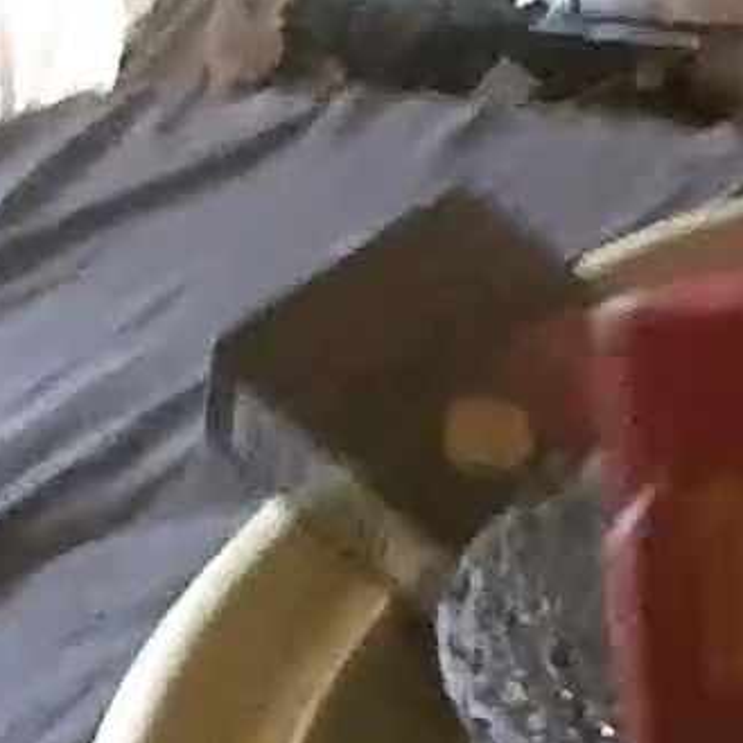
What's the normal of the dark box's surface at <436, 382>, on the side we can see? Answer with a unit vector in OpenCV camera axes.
(-0.10, -0.68, -0.72)
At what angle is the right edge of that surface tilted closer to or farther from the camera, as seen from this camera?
5 degrees closer
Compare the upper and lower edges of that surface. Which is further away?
Upper
